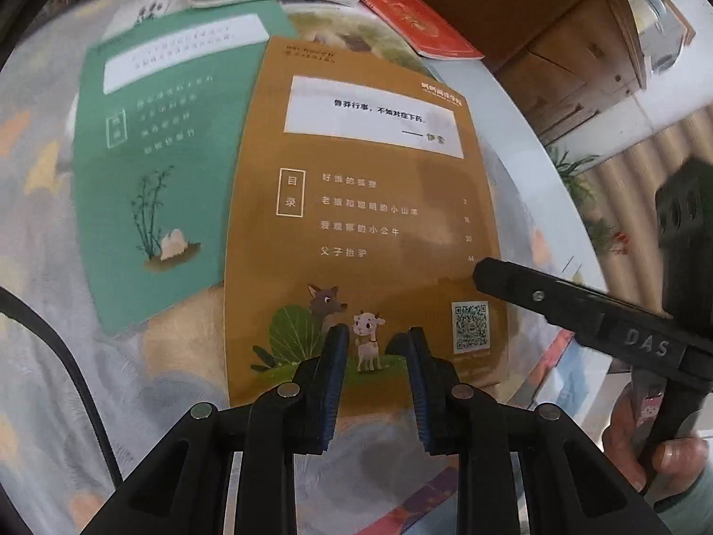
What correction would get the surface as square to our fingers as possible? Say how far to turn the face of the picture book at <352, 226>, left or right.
turn it left by 26°

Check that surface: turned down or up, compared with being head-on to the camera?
up

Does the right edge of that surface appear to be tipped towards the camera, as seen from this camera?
no

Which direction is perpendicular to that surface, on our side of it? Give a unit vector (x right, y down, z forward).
x=0.35, y=-0.18, z=-0.92

